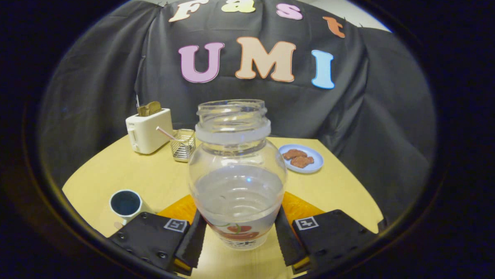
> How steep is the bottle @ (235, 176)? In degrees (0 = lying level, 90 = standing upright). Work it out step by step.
Ends: lower (241, 250); upper (232, 99)
Axis, upper to lower (right, down, forward): x=0.04, y=1.00, z=0.01
Up: x=0.08, y=-0.90, z=-0.42
Result: 65°
